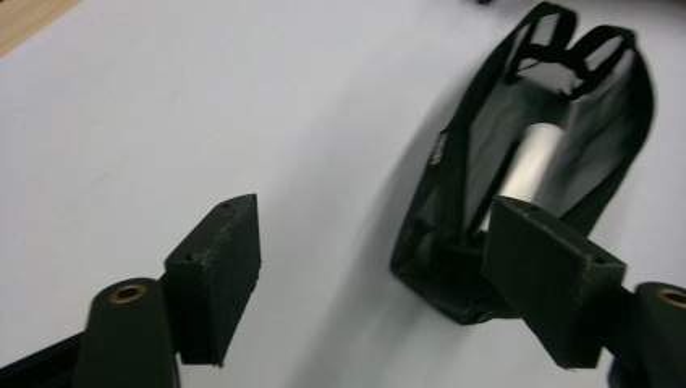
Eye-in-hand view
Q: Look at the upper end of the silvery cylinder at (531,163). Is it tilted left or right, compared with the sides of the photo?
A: right
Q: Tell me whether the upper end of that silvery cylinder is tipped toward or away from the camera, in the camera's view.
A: away
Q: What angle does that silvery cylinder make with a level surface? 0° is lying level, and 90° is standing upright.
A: 9 degrees
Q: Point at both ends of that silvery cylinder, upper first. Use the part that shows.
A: (549,123) and (513,200)
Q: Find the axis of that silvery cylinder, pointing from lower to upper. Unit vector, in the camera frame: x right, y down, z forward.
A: [0.51, -0.83, 0.24]
